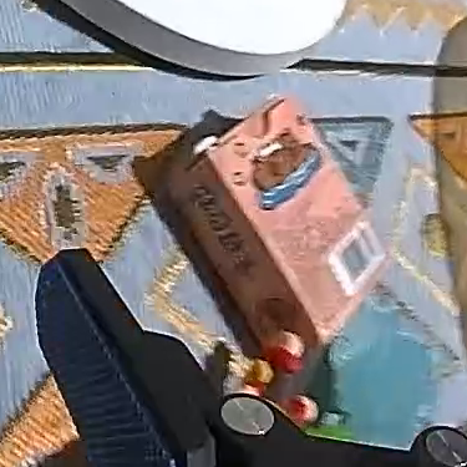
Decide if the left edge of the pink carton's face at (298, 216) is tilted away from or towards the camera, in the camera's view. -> Towards.
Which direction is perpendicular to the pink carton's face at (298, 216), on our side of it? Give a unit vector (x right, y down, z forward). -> (0.59, -0.33, -0.74)
